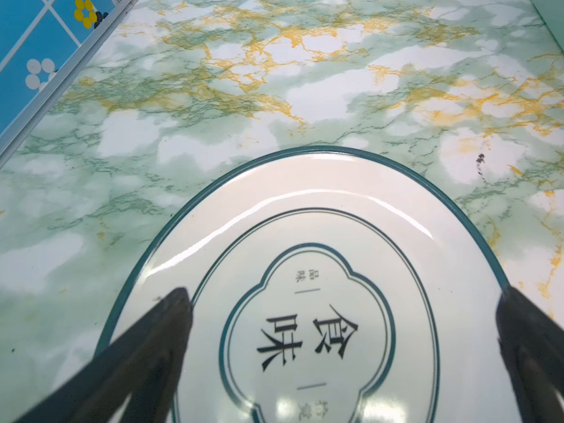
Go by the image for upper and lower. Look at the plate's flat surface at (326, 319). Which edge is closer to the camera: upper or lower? lower
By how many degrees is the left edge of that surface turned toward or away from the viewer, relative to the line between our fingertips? toward by 1 deg
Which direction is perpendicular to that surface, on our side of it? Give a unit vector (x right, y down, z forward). [-0.13, -0.42, -0.90]
